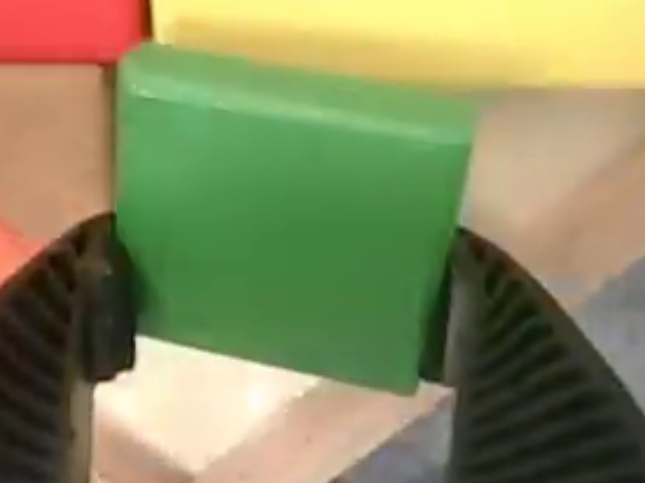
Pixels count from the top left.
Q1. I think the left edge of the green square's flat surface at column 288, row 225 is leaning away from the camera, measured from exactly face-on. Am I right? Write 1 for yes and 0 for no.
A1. 1

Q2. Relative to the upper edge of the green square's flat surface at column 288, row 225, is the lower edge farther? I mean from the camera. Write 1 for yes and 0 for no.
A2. 1

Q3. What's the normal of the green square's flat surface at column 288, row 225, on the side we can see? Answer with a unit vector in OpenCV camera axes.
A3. x=-0.13, y=0.60, z=-0.79

